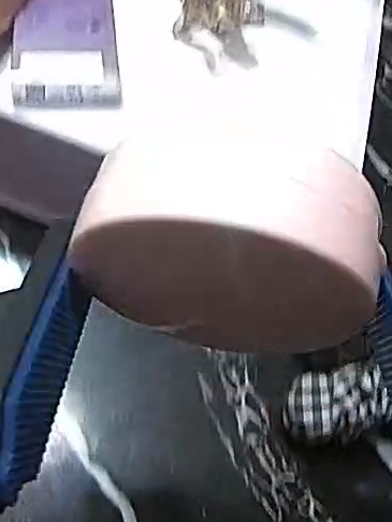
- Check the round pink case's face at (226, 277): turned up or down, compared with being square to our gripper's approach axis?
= Down.
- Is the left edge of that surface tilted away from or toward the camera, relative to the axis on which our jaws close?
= Away from the camera.
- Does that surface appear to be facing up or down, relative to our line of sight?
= Down.
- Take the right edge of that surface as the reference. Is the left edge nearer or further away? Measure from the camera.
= Further away.
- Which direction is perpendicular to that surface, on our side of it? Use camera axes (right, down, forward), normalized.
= x=-0.20, y=0.86, z=-0.46
